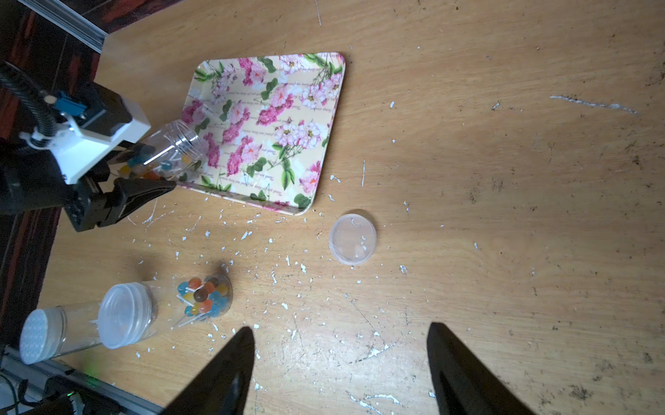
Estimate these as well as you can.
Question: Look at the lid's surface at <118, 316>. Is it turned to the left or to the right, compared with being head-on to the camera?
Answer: Left

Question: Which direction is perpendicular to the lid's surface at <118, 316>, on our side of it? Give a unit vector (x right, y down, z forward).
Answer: (-0.27, -0.24, -0.93)

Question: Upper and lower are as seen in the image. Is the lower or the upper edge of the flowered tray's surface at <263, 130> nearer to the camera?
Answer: Lower

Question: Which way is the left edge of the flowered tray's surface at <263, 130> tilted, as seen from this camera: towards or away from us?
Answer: Away

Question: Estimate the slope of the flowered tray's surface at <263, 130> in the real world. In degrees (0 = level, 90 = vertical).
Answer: 0°

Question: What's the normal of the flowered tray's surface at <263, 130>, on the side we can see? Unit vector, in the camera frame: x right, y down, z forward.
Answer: (-0.37, -0.17, -0.91)

